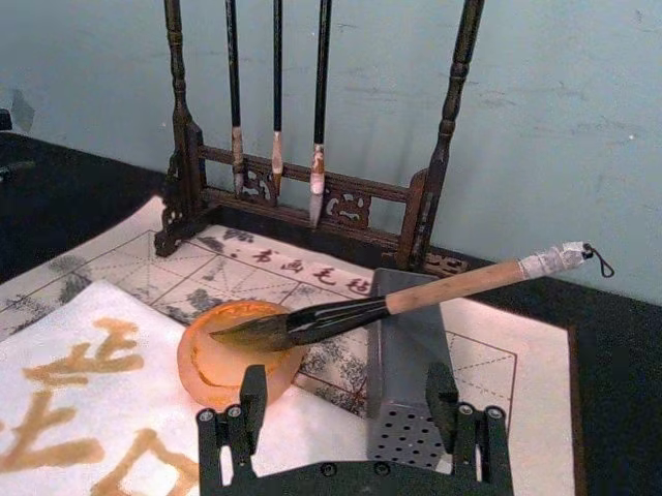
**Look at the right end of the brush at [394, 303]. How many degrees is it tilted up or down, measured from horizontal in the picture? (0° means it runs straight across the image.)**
up by 15 deg

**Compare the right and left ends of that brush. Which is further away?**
the left end

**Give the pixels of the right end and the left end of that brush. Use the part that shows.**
[593, 249] and [213, 350]

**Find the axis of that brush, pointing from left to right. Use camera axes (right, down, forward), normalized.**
x=0.89, y=-0.30, z=-0.34

